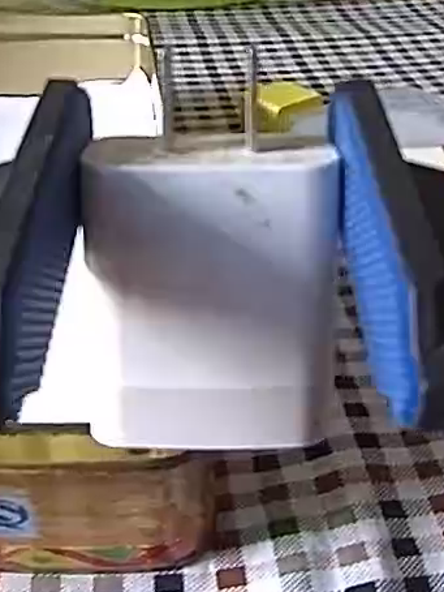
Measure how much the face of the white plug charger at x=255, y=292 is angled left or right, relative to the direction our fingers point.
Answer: Right by 3°
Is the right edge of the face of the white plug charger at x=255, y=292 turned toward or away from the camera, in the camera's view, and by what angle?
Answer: Away by 8°
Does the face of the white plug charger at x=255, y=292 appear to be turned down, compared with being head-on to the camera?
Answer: Yes
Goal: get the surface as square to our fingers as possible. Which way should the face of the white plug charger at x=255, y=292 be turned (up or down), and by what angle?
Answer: Turn it down by 21°
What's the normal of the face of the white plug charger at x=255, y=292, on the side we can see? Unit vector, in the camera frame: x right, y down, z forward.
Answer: x=0.08, y=0.39, z=-0.92
